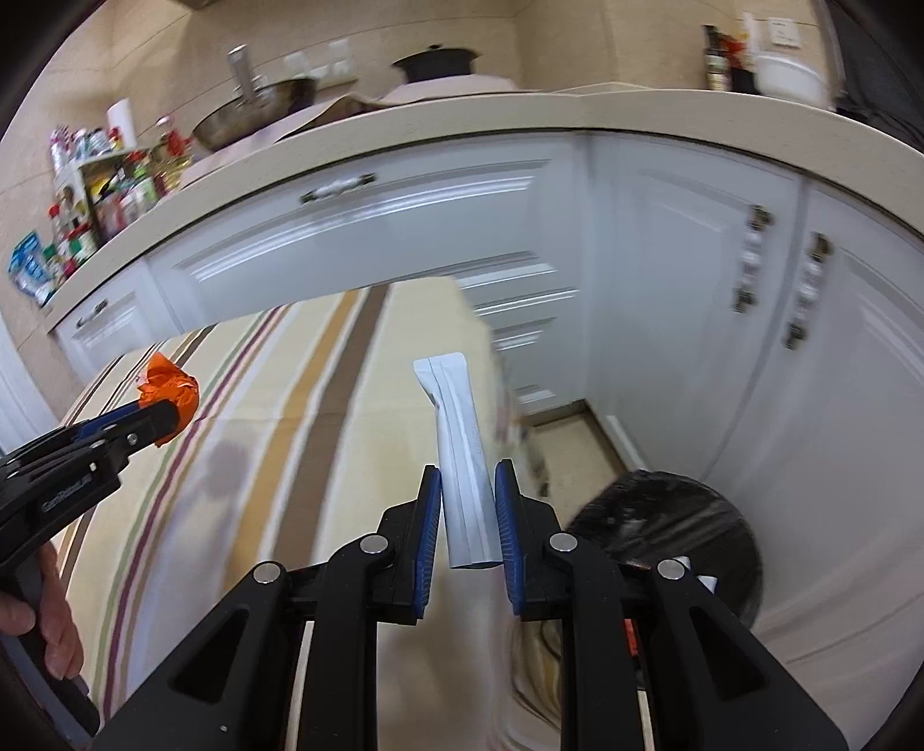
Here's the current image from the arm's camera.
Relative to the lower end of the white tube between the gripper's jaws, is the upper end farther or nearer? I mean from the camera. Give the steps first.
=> Ends: upper (445, 354); lower (479, 568)
Axis, lower to upper (right, down, forward): x=-0.14, y=-0.73, z=0.67
Result: farther
